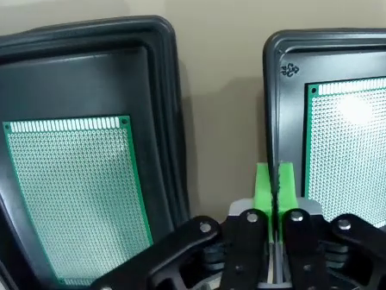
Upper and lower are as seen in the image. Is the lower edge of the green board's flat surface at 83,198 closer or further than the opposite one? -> Further.
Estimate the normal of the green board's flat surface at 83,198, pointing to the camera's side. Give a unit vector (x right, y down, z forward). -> [0.11, 0.36, -0.93]
